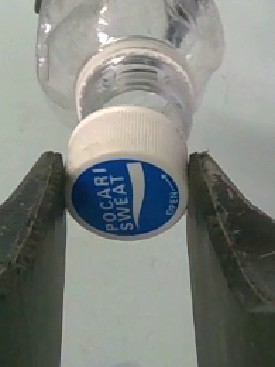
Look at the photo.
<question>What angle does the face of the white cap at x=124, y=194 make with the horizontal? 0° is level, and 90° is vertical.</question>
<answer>58 degrees</answer>
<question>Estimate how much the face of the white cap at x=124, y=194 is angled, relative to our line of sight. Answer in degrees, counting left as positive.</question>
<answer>3</answer>
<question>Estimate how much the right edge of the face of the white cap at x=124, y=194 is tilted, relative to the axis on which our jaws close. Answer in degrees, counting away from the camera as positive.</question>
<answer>-2</answer>
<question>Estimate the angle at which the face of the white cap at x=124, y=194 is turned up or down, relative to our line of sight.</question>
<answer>39 degrees down</answer>
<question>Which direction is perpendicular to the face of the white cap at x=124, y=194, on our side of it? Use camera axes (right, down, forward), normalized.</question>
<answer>[-0.02, 0.62, -0.79]</answer>
